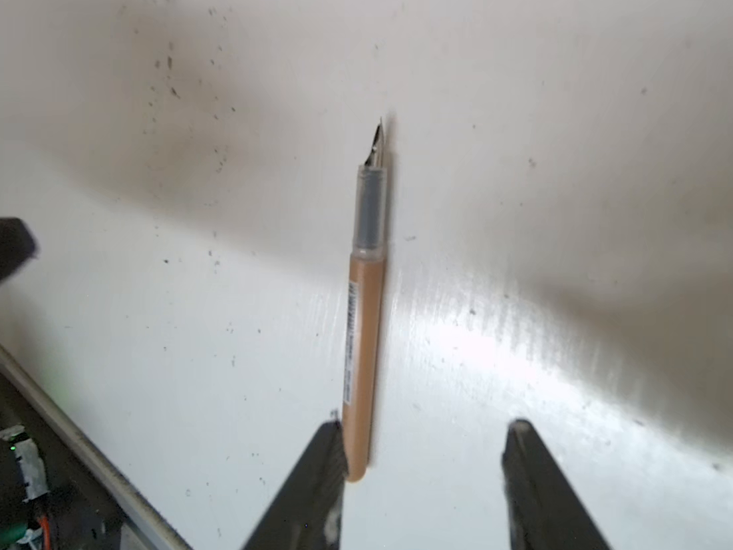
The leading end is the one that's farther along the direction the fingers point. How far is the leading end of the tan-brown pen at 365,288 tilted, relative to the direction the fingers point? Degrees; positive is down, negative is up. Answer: -70
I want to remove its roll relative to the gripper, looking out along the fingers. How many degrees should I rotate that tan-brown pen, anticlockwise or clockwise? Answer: turn it 6° anticlockwise
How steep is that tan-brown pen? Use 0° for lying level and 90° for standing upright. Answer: 0°
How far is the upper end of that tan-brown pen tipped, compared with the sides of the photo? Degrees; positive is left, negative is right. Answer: -4
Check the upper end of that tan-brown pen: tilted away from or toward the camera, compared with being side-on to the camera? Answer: toward
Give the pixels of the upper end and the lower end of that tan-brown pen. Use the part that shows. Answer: 378,122 and 351,481
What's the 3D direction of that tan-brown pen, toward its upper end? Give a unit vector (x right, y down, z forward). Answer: [0.07, -0.95, -0.30]
